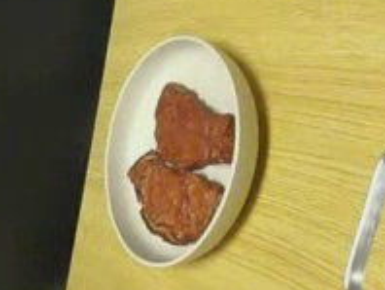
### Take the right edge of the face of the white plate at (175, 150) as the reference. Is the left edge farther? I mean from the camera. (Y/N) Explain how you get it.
Normal (right, down, forward): x=-0.81, y=-0.16, z=-0.57
Result: Y

